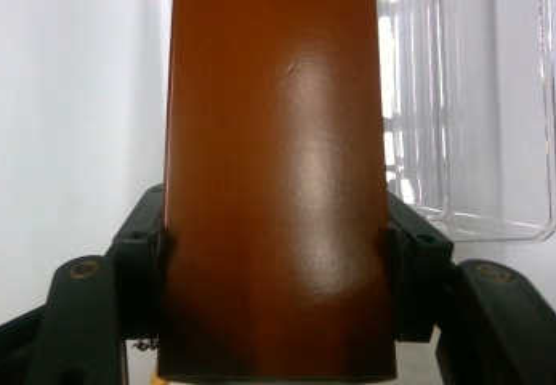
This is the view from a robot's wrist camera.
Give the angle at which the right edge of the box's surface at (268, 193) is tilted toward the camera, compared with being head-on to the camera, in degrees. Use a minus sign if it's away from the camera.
-4

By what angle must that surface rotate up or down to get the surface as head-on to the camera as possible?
Turn it down by 5 degrees

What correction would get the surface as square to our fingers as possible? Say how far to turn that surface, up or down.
Turn it down by 23 degrees

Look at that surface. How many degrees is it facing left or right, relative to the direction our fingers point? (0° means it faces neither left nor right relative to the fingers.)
Left by 3 degrees

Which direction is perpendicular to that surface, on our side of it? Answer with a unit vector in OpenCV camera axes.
x=0.10, y=-0.09, z=-0.99

